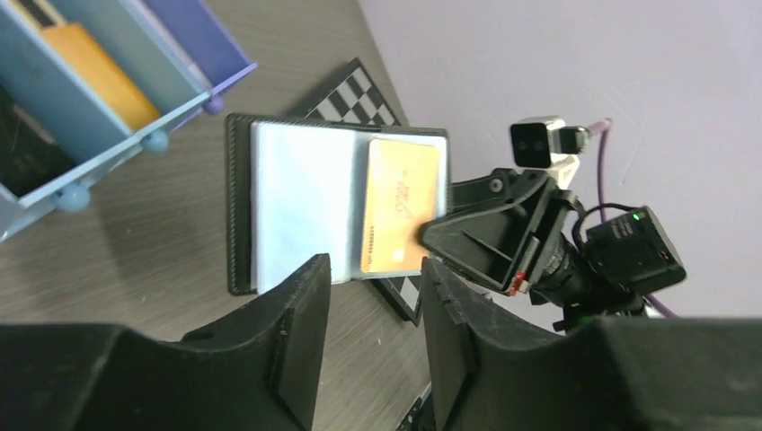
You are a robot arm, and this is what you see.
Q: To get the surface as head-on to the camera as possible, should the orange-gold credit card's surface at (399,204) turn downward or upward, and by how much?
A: turn it up by 8°
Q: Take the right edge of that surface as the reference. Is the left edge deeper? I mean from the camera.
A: no
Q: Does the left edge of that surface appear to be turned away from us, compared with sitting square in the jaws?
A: no
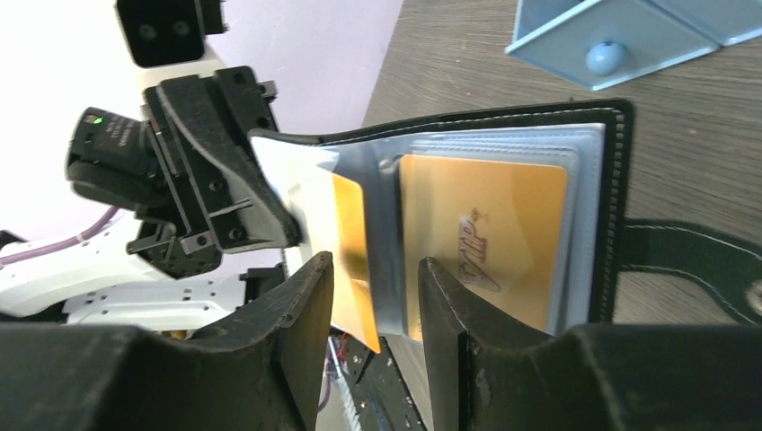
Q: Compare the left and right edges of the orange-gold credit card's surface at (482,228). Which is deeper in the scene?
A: left
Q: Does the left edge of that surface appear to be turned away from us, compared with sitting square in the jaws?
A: yes
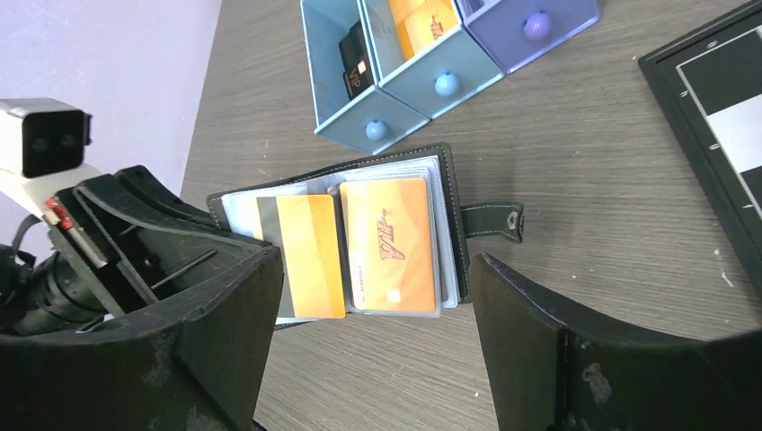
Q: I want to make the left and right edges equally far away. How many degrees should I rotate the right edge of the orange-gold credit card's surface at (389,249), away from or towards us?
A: turn it away from us by 18°
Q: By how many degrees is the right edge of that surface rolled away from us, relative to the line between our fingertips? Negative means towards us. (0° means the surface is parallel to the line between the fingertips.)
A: -18
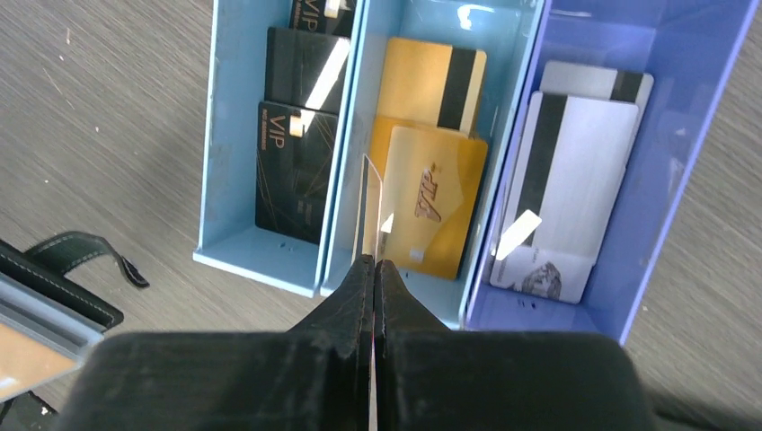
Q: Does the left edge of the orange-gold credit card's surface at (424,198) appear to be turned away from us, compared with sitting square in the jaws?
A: yes
